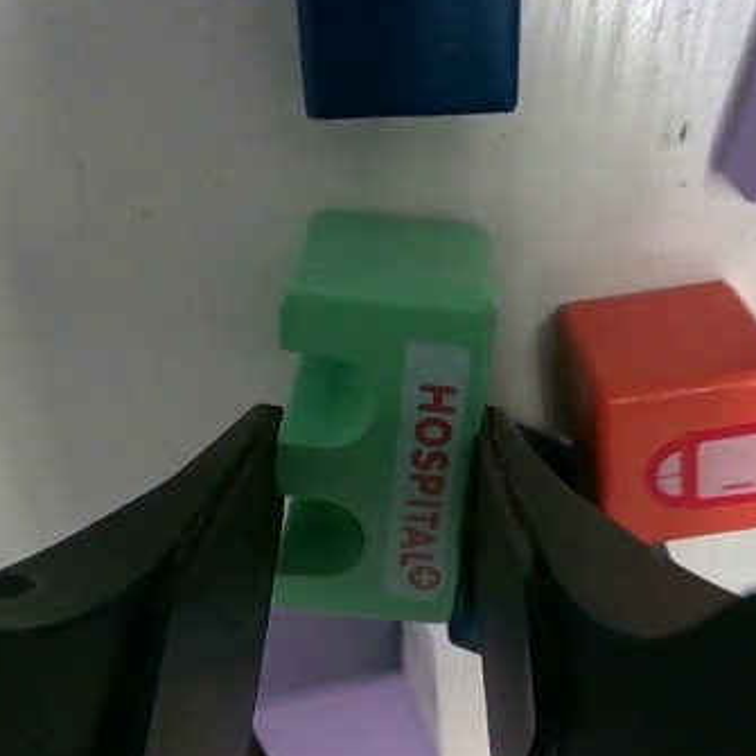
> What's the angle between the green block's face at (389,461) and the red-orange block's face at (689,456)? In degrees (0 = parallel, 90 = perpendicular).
6 degrees
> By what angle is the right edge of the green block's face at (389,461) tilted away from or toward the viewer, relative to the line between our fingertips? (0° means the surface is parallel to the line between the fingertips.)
toward the viewer by 2 degrees
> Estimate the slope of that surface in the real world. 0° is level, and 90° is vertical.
8 degrees
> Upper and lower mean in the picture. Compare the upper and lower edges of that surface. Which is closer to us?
the upper edge
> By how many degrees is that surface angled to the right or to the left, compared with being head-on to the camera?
to the left by 5 degrees
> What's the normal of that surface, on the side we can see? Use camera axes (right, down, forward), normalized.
(-0.08, 0.42, -0.90)
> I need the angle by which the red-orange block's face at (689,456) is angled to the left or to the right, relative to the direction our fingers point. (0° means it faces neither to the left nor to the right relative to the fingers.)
to the right by 2 degrees
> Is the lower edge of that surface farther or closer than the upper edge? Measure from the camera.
farther
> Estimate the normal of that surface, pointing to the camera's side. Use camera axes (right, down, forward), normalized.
(-0.01, 0.49, -0.87)
